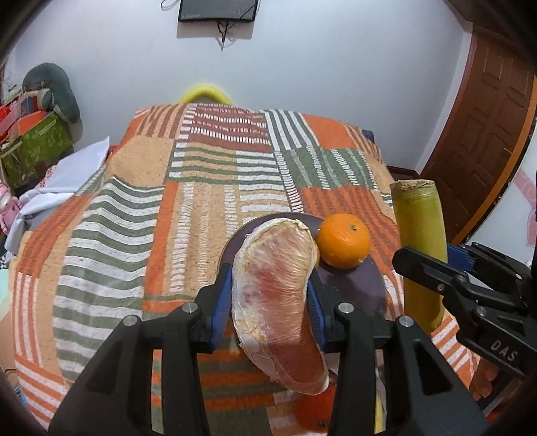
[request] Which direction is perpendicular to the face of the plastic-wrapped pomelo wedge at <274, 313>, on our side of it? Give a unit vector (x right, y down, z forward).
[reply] [-0.23, -0.18, -0.96]
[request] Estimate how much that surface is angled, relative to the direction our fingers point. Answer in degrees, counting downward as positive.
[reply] -26
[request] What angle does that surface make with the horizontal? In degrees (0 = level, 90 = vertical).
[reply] 40 degrees
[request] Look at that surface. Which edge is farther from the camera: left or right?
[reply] the left edge
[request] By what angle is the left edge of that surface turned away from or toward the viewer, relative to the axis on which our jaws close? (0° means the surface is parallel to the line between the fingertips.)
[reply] 14 degrees away from the viewer
